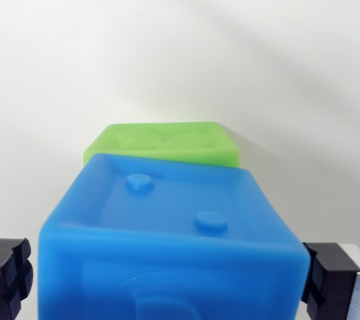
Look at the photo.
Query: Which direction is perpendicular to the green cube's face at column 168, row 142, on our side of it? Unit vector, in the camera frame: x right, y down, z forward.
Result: [0.01, -0.95, -0.32]
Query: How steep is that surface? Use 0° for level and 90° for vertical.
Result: 87°
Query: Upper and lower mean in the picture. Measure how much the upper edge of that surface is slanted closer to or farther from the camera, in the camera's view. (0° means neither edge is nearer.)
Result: 74° farther from the camera
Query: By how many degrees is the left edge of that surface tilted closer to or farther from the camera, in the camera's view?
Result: 1° farther from the camera
